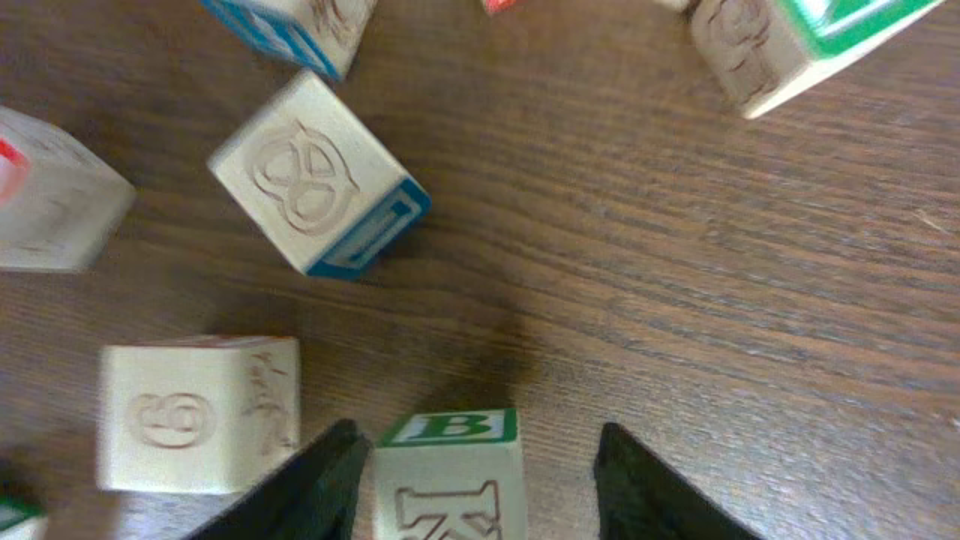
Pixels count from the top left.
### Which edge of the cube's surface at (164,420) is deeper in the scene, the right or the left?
The left edge

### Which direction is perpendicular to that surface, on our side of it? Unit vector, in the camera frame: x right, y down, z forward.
(-0.08, -0.05, -1.00)

